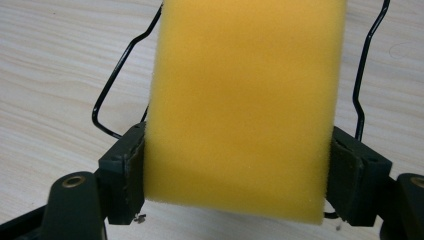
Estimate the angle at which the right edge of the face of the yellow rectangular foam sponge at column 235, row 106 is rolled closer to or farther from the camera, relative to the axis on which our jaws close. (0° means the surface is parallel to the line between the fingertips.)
3 degrees closer
